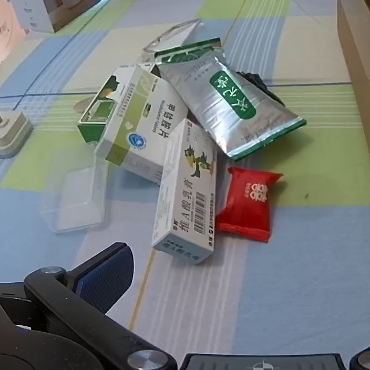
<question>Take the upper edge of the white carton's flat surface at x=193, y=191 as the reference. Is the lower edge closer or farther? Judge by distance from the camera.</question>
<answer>closer</answer>
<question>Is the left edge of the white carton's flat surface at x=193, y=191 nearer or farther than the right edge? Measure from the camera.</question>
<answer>nearer</answer>
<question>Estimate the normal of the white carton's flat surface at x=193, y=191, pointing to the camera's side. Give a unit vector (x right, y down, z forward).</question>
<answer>x=0.59, y=-0.50, z=-0.64</answer>
